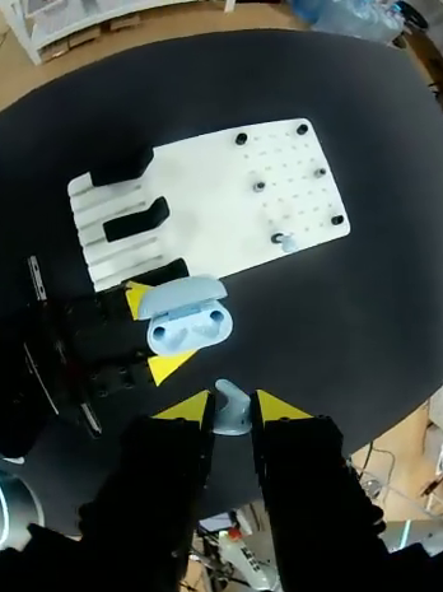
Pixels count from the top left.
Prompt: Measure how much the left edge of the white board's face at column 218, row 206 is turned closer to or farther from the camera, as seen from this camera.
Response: 8° closer to the camera.

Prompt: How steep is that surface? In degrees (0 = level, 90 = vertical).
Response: 0°.

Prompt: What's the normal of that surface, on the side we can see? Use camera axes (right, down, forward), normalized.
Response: [0.14, 0.09, -0.99]

